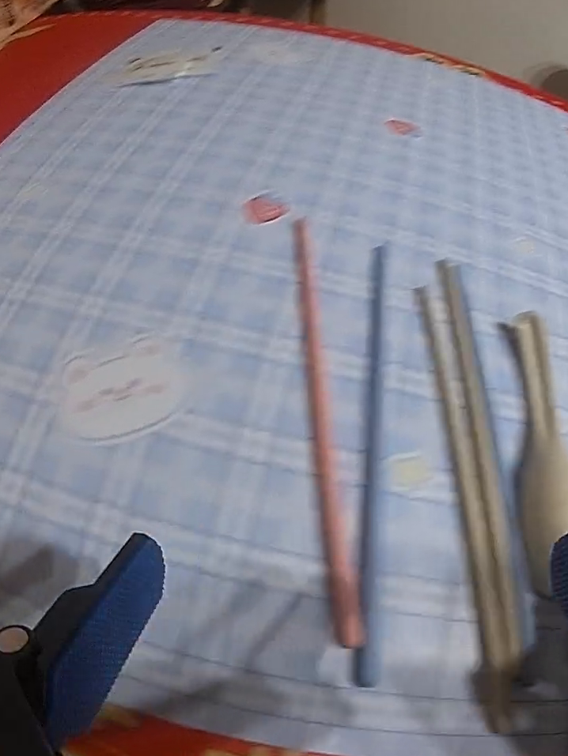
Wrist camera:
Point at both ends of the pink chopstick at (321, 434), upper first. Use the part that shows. (300, 219) and (348, 648)
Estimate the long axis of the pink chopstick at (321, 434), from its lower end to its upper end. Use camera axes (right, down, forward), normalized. [-0.06, -0.86, 0.50]
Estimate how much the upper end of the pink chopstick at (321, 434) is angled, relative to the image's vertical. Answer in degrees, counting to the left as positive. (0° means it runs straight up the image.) 6
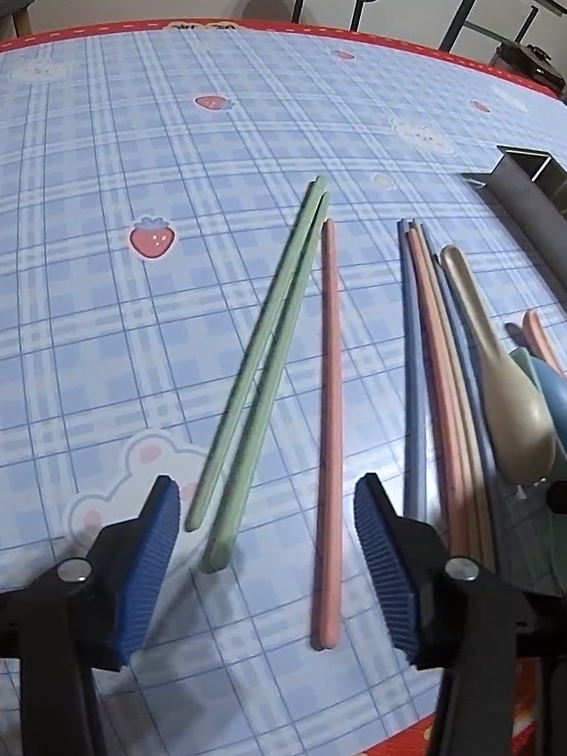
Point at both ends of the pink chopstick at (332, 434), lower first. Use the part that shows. (325, 648) and (328, 219)
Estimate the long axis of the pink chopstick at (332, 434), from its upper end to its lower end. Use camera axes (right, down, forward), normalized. [-0.04, 0.90, -0.44]
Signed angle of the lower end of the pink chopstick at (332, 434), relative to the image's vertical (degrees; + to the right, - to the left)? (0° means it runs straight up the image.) 0
